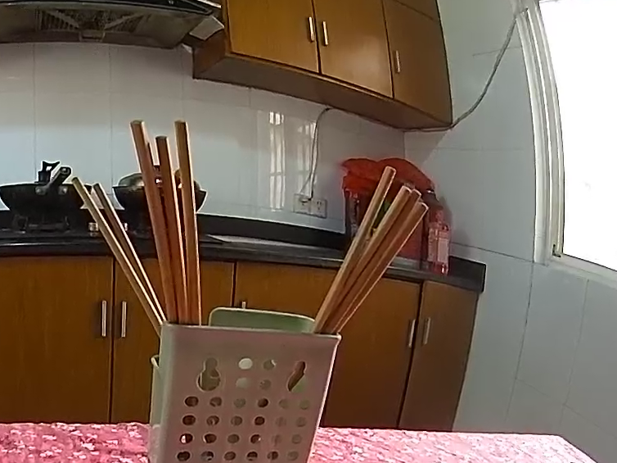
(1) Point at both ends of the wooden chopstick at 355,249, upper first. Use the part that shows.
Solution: 391,167 and 315,331
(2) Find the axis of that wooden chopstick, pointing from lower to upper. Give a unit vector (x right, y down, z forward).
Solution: (0.45, -0.89, 0.05)
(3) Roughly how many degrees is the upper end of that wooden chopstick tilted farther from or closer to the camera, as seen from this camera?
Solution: 4° farther from the camera
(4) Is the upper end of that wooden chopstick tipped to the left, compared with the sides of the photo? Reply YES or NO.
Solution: NO
